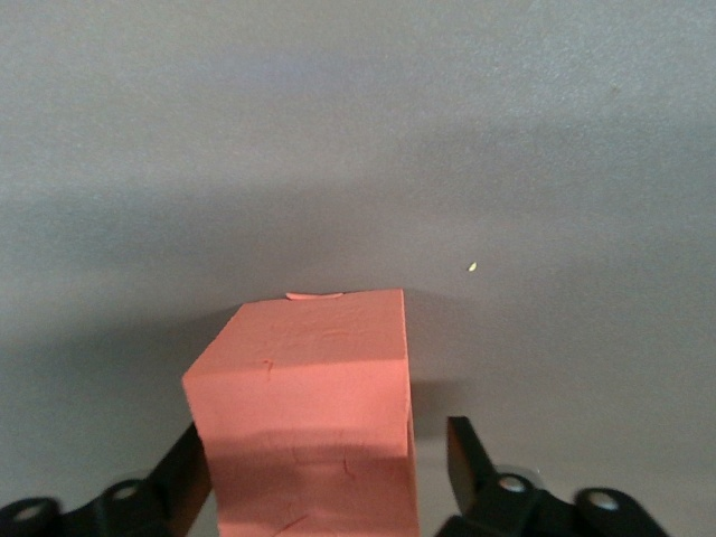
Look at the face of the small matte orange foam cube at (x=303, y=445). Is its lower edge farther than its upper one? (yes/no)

Yes

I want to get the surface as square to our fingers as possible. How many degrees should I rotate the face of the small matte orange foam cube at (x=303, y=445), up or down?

Turn it 9° up

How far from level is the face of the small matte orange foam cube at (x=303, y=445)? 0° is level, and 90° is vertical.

1°

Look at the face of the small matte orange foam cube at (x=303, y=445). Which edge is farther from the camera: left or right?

Left

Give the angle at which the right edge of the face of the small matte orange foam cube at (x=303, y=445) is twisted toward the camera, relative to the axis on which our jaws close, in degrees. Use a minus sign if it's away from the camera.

4

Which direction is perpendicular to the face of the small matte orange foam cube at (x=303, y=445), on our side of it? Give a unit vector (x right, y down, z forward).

[-0.07, 0.26, -0.96]

